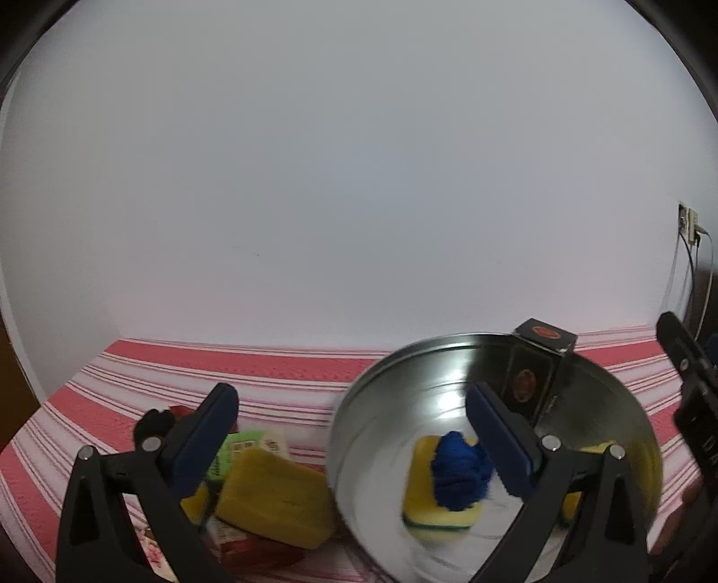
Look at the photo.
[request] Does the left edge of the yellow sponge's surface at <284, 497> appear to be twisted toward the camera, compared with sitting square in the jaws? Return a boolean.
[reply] true
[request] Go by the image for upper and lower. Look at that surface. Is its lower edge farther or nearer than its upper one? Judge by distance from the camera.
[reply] nearer
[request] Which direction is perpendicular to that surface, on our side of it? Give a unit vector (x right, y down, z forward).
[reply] [0.34, -0.80, -0.49]
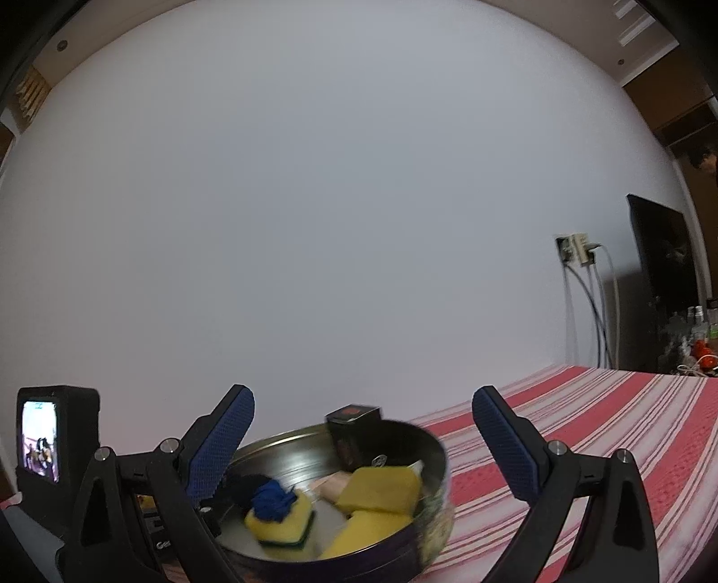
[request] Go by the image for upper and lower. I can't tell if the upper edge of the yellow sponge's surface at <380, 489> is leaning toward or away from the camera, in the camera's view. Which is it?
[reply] away from the camera
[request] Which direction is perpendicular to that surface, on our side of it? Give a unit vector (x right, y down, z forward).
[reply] [-0.33, -0.94, -0.11]
